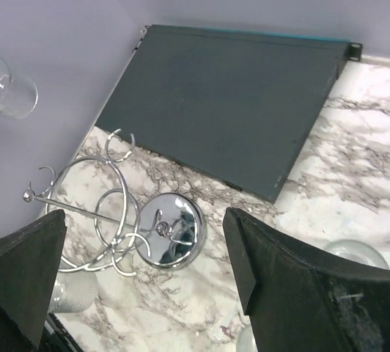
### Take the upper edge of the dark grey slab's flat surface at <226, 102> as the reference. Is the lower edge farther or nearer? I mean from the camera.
Nearer.

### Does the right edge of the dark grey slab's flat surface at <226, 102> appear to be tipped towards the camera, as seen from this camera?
Yes.

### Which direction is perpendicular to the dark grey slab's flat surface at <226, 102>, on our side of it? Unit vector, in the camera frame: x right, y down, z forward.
(-0.38, -0.32, -0.87)

